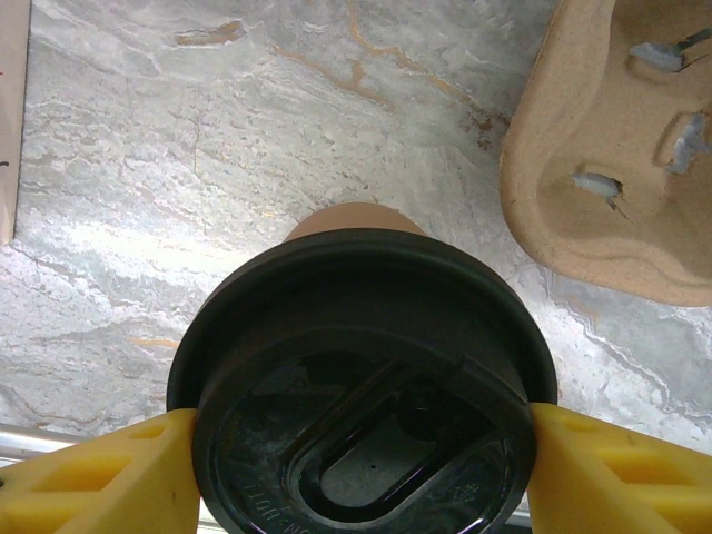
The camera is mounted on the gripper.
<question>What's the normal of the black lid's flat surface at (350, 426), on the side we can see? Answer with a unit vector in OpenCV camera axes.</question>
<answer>(-0.01, 0.37, -0.93)</answer>
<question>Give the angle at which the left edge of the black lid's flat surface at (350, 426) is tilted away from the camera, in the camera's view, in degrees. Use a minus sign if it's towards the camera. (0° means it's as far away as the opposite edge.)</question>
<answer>1</answer>
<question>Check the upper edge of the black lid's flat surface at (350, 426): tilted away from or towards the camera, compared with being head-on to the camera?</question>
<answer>towards</answer>
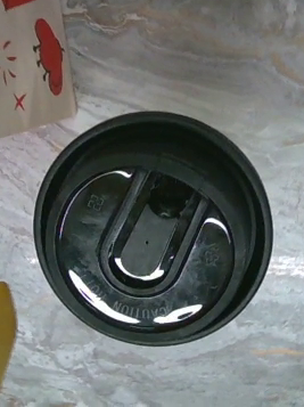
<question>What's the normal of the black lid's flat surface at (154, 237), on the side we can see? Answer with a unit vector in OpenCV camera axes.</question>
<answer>(-0.16, 0.32, -0.93)</answer>
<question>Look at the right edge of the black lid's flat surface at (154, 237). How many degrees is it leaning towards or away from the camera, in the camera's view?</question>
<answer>10 degrees towards</answer>
